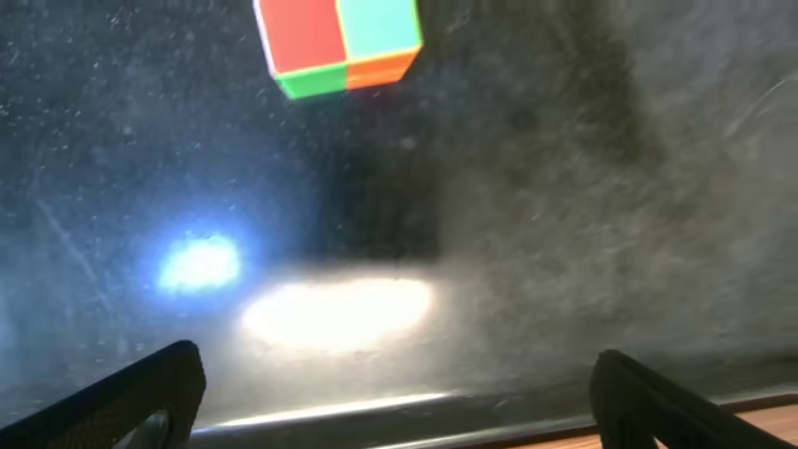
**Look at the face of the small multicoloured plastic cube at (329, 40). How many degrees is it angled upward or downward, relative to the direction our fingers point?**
20 deg up.

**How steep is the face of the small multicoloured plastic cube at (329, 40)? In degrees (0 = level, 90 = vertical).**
2 deg.

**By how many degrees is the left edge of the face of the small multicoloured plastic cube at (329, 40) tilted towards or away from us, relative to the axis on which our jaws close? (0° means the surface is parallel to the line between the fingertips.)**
7 deg towards.

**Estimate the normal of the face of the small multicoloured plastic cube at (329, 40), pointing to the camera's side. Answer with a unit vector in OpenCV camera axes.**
(0.12, 0.14, -0.98)

